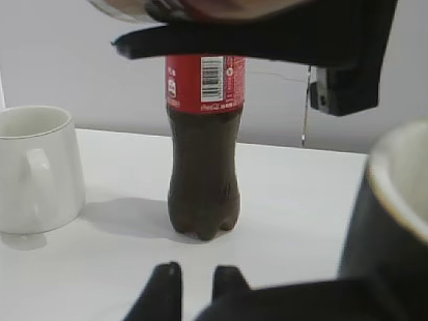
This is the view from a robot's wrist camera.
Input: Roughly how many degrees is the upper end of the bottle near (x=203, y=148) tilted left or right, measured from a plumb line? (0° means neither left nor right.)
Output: 0 degrees
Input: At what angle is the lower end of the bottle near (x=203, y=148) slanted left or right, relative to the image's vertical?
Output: Left by 1 degree
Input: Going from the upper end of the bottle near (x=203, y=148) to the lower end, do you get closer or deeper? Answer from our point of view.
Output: Deeper
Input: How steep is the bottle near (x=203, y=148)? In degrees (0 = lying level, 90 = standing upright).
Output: 90 degrees
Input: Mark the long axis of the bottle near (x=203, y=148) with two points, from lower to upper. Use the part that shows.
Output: (x=202, y=240) and (x=205, y=55)
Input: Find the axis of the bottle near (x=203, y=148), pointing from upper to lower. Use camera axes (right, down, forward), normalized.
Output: (-0.02, 0.91, 0.41)
